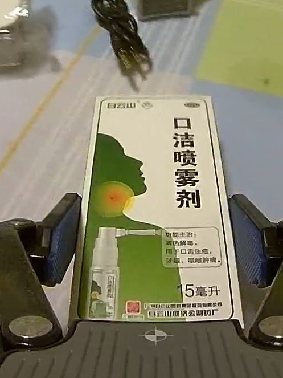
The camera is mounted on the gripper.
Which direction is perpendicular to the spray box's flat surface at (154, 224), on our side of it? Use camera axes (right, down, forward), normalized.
[-0.02, -0.65, -0.76]

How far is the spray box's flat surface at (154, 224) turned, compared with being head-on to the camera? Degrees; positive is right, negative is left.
0

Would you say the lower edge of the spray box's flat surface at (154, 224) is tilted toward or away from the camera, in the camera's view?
toward the camera

